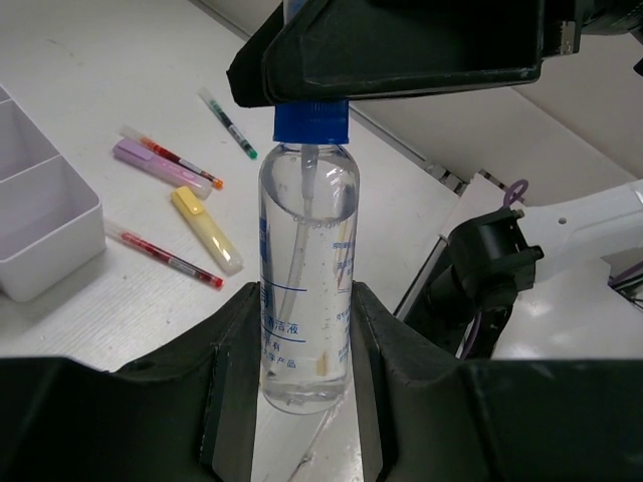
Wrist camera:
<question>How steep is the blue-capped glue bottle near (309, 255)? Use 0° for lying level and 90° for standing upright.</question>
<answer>45 degrees.</answer>
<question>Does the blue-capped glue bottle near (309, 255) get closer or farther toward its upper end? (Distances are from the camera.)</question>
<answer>Closer.</answer>
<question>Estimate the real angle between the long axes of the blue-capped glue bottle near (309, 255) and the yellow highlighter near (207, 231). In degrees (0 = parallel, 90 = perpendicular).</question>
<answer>46 degrees.</answer>
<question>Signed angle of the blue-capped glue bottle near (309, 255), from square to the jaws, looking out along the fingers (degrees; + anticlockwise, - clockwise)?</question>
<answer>-3</answer>
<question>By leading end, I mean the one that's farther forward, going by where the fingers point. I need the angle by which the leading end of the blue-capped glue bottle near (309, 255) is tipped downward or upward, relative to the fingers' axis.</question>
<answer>51 degrees up.</answer>
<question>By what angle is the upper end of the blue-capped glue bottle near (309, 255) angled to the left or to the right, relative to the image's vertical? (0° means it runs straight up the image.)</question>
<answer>2 degrees right.</answer>
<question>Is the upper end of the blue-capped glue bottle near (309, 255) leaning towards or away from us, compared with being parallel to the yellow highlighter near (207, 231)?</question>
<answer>Towards.</answer>
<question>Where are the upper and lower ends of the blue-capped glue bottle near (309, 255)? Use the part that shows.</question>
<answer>(314, 100) and (304, 413)</answer>
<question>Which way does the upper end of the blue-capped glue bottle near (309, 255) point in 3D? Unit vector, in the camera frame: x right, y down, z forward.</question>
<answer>[0.04, -0.98, -0.20]</answer>
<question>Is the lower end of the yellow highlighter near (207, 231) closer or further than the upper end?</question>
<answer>Closer.</answer>
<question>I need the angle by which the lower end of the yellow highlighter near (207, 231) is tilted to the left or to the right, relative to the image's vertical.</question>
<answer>36 degrees right.</answer>
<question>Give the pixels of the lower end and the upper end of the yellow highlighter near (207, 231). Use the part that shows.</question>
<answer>(237, 272) and (177, 188)</answer>
